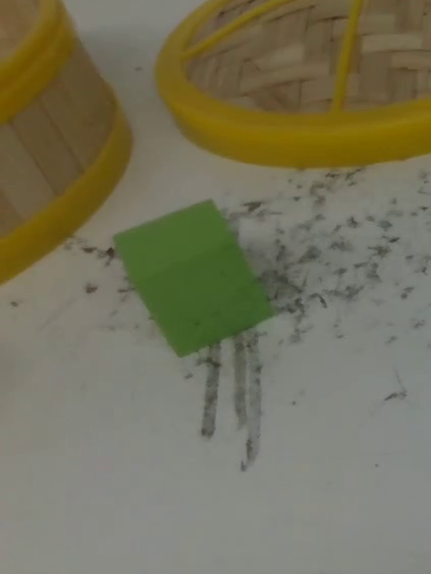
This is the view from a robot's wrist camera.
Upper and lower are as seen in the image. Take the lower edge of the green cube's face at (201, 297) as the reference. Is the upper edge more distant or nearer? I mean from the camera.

Nearer

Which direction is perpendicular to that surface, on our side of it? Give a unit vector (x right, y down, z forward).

[0.13, 0.43, -0.89]

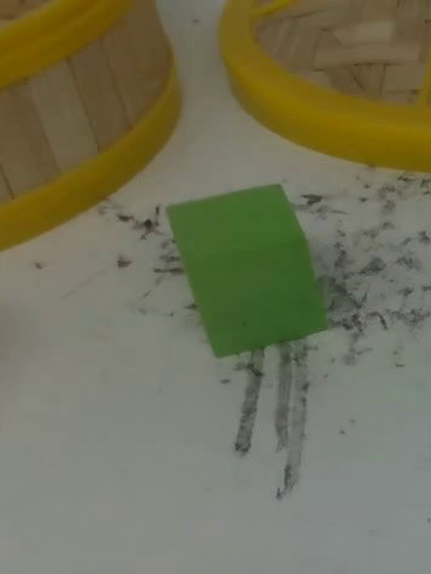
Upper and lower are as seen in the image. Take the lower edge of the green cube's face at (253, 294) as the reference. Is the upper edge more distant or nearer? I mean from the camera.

Nearer

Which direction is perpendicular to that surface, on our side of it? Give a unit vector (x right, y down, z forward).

[0.11, 0.49, -0.87]

